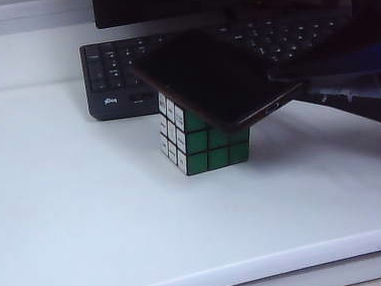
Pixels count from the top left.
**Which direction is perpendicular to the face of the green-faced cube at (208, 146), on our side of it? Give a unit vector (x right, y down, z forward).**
x=0.42, y=0.36, z=-0.83

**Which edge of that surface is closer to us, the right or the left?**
The left edge

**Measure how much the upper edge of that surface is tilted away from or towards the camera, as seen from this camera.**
24° towards the camera

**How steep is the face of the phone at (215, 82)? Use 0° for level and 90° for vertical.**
13°

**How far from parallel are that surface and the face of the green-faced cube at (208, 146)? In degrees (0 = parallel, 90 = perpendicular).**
81°

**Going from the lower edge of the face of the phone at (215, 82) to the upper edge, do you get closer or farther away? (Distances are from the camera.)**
Farther away

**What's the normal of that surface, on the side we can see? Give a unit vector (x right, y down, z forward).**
x=-0.14, y=-0.79, z=-0.60

